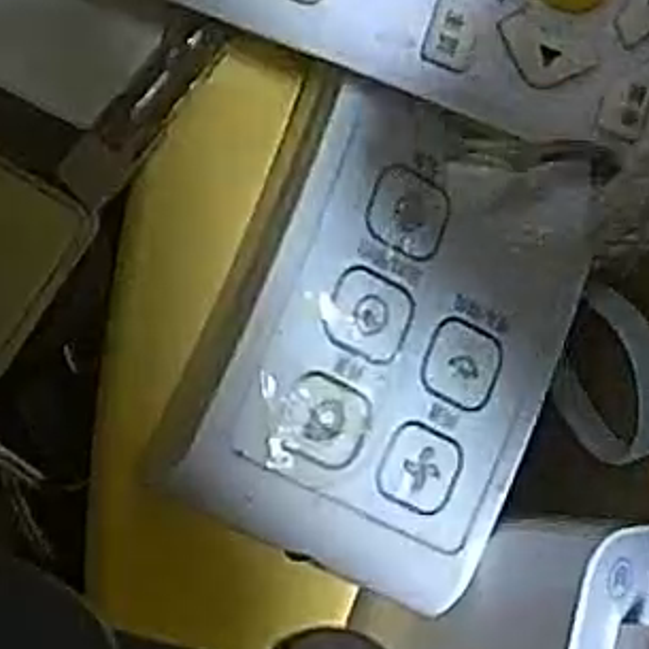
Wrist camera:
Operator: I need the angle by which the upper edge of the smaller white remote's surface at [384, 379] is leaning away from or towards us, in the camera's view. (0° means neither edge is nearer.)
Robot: Towards us by 3 deg
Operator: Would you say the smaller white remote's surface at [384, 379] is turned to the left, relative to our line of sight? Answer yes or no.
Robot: No
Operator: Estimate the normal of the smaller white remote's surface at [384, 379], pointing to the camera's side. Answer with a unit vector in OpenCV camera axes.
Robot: x=0.43, y=0.00, z=-0.90
